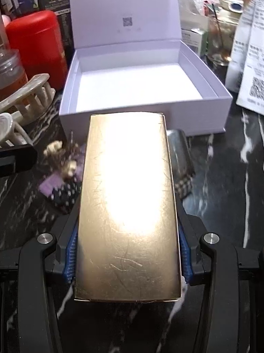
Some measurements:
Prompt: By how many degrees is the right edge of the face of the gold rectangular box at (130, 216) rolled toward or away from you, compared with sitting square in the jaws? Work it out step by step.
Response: Normal (right, down, forward): x=-0.02, y=-0.41, z=-0.91
Line between the fingertips: x=1.00, y=0.00, z=0.02
Result: Toward me by 2 deg.

